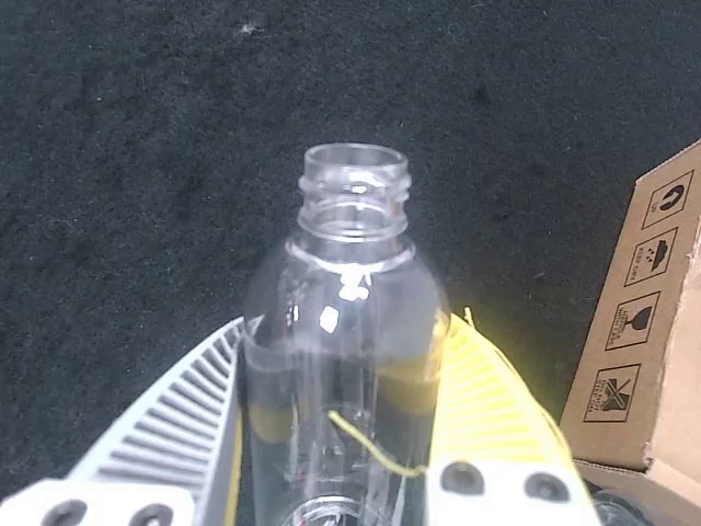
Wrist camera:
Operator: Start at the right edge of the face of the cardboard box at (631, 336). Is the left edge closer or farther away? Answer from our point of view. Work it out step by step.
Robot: Normal (right, down, forward): (-0.85, -0.51, -0.11)
Result: Farther away.
